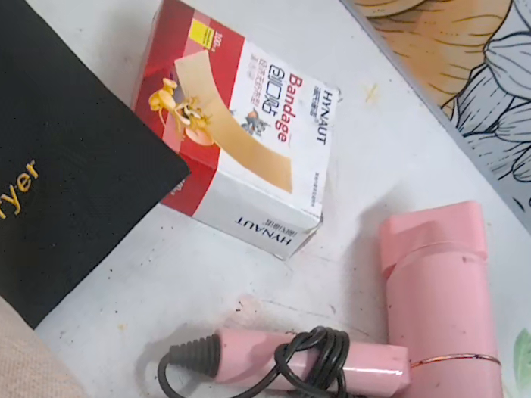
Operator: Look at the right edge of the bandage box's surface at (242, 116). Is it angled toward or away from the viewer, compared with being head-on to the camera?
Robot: away
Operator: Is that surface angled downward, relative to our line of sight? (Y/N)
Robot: N
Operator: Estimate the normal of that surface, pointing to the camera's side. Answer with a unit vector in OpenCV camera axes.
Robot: [0.45, -0.54, -0.71]
